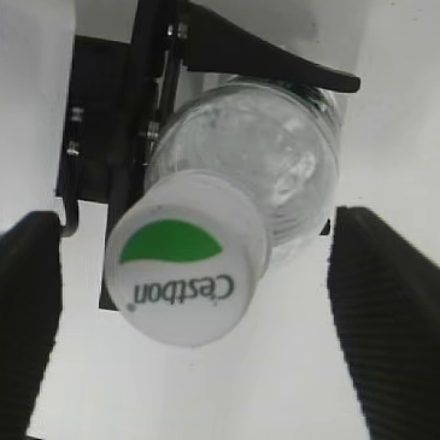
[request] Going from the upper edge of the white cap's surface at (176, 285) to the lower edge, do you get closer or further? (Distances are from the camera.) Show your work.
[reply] Normal (right, down, forward): x=-0.19, y=0.33, z=-0.92
Result: Further
